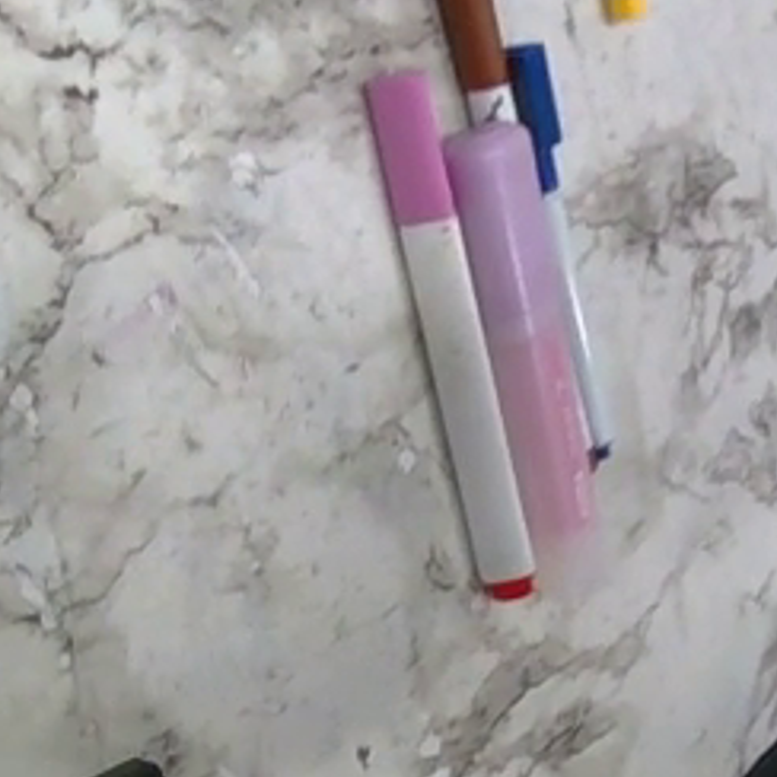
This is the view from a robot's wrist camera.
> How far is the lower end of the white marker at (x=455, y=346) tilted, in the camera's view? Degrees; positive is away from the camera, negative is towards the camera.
15
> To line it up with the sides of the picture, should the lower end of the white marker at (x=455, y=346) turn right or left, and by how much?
Turn it 13° left.
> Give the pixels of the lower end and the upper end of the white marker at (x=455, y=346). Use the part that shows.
(x=514, y=599) and (x=392, y=73)
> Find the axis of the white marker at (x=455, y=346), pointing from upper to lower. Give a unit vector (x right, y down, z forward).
[0.23, 0.94, 0.27]
